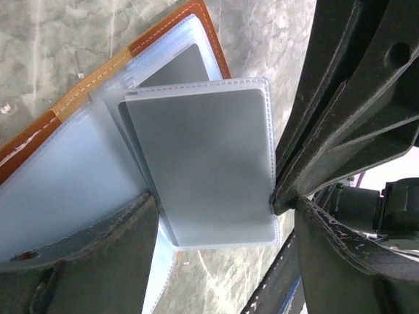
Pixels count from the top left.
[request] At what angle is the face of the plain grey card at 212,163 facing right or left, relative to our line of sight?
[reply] Left by 6°
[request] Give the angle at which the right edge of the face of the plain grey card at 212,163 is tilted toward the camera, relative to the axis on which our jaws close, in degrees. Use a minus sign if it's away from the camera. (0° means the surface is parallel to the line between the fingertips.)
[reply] 0
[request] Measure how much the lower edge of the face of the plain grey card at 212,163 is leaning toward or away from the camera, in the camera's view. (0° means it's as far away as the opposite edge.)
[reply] Away by 37°
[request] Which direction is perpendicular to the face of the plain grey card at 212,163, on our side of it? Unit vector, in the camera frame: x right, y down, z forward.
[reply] [-0.09, 0.59, -0.80]
